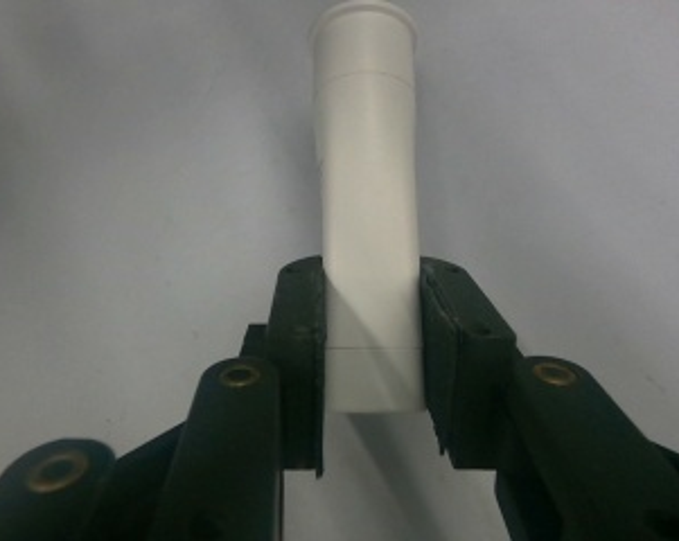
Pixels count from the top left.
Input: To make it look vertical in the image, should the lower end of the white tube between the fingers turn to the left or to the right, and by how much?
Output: turn it to the left by 1 degree
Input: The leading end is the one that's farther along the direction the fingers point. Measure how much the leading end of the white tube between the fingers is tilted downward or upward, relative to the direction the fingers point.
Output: upward by 60 degrees
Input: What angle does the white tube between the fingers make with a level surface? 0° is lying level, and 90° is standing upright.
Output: 9 degrees
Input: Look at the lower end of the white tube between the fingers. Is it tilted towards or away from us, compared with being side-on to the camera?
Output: towards us
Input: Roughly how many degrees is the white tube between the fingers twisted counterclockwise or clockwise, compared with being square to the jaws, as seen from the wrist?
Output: 0 degrees
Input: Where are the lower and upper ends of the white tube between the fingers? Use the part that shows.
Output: x=372, y=411 and x=365, y=0
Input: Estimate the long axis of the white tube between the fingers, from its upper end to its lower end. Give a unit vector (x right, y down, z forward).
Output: x=0.00, y=0.98, z=-0.20
